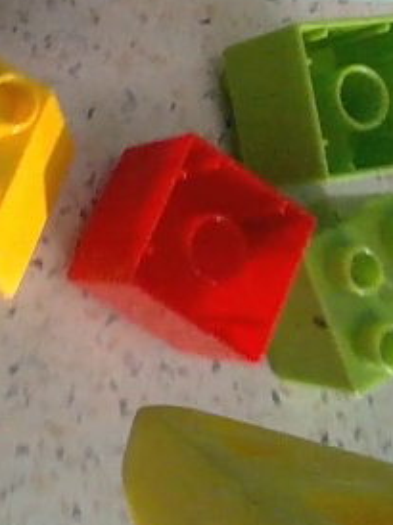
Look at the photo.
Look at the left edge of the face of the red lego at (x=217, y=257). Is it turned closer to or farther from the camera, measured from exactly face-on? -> closer to the camera
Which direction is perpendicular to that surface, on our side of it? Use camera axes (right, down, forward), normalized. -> (0.61, -0.06, -0.79)
